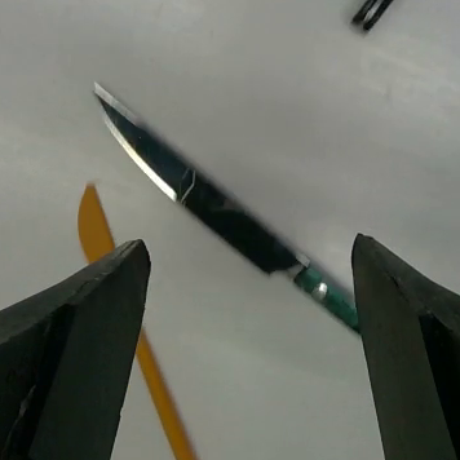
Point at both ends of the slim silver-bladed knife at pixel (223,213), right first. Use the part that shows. (362,325) and (82,99)
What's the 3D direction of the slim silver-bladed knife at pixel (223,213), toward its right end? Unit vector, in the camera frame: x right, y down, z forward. x=0.77, y=0.62, z=0.17
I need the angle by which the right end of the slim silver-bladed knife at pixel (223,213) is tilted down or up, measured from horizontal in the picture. Down by 39°.
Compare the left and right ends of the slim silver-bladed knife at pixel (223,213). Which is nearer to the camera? The left end.
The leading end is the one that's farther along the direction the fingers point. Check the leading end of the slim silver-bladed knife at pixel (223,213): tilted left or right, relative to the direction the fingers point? Left.
